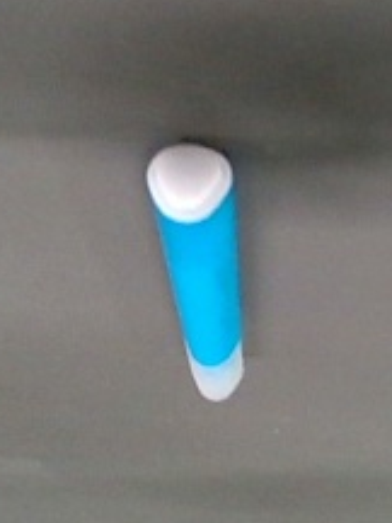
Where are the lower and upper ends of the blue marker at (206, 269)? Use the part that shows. (223, 400) and (188, 142)
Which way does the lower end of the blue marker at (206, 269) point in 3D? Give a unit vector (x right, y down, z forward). (0.07, 0.44, 0.90)
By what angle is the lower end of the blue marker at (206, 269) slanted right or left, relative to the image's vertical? Right by 8°.
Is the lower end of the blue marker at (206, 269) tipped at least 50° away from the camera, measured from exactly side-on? Yes.
